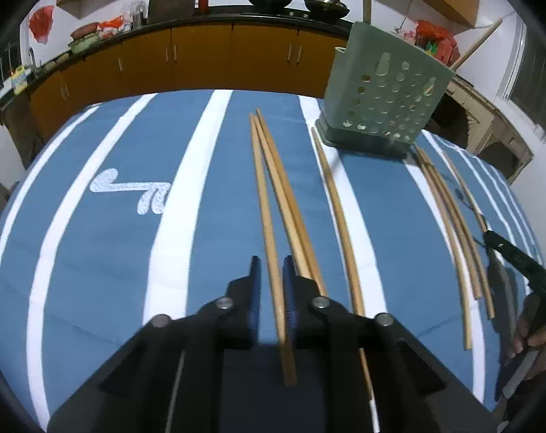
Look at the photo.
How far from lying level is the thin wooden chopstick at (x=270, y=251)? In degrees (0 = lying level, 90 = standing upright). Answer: 0°
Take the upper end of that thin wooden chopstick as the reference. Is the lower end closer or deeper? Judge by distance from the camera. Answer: closer
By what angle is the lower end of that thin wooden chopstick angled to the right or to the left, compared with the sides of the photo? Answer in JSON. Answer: {"direction": "right", "degrees": 8}
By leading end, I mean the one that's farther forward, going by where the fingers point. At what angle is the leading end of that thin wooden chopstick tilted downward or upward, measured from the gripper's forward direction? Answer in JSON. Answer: {"direction": "up", "degrees": 39}
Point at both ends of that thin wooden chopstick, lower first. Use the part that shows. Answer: (x=291, y=385) and (x=251, y=114)
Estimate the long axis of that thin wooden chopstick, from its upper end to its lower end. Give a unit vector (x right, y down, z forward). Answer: (0.14, 0.82, -0.56)
